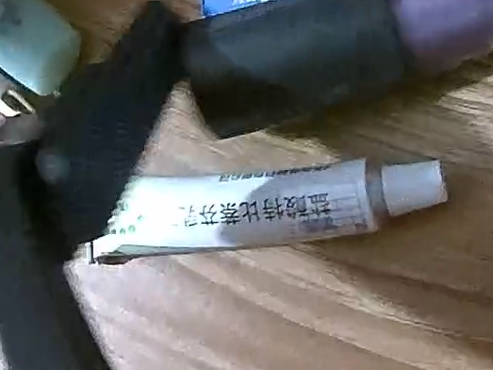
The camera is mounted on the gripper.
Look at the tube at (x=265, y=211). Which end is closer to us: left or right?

The right end.

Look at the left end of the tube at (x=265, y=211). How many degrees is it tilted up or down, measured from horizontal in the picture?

Down by 8°.

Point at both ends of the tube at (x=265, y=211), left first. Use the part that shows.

(x=84, y=224) and (x=443, y=176)

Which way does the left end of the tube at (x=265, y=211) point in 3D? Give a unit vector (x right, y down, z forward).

x=-0.90, y=0.16, z=0.40

